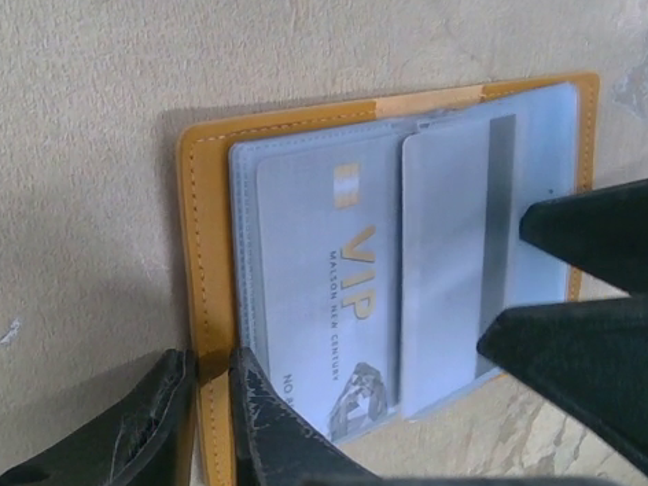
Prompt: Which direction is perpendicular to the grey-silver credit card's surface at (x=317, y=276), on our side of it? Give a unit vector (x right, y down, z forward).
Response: [0.62, 0.22, -0.75]

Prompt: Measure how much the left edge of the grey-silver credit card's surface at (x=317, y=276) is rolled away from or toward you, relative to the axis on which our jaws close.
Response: 30 deg toward me

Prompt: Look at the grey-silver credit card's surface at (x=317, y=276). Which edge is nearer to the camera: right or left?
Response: The left edge

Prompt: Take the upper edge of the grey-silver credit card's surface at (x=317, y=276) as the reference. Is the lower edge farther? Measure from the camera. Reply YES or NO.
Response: YES

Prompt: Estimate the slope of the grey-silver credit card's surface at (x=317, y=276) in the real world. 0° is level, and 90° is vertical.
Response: 2 deg

